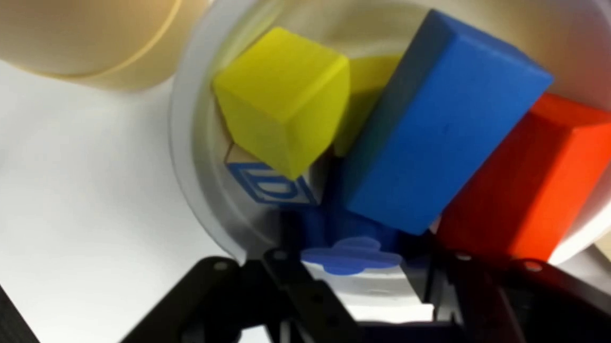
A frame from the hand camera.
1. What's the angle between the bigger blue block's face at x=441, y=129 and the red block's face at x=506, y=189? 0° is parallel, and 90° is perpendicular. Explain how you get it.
Normal (right, down, forward): x=-0.05, y=0.57, z=-0.82
Other normal: x=-0.86, y=-0.02, z=-0.52
Result: 63 deg.
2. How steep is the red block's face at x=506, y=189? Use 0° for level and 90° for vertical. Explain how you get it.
Normal (right, down, forward): x=-0.86, y=-0.02, z=-0.52
Up: x=0.05, y=0.13, z=-0.99
Result: 62 deg.
